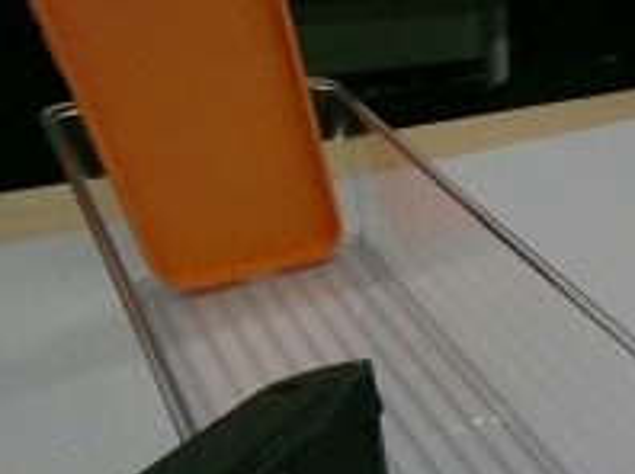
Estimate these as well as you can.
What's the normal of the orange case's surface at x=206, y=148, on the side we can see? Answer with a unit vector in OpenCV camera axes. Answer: (0.26, 0.28, -0.93)
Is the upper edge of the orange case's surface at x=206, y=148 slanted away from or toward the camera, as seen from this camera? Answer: Toward
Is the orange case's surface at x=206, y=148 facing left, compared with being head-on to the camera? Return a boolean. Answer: False
